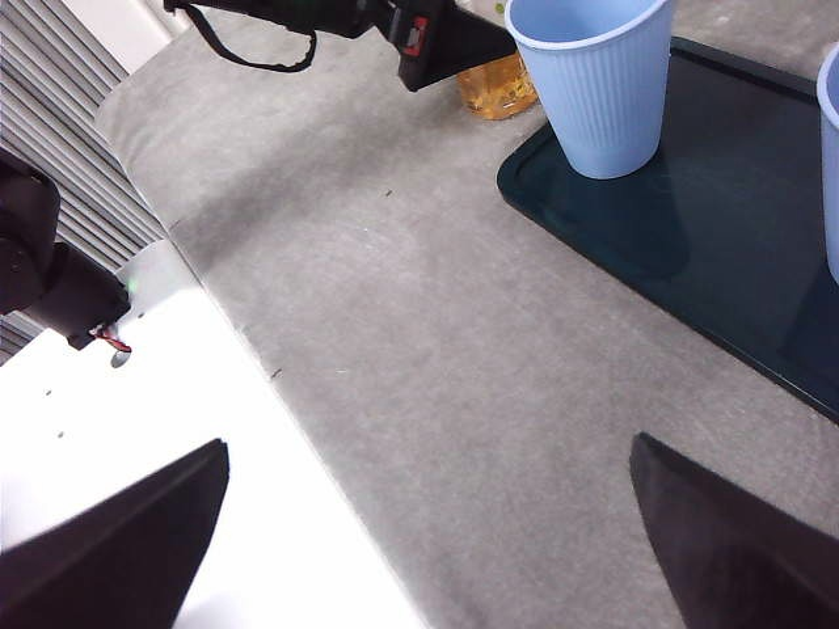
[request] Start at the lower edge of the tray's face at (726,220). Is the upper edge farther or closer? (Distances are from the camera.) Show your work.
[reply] Normal (right, down, forward): (-0.38, -0.50, -0.77)
Result: farther
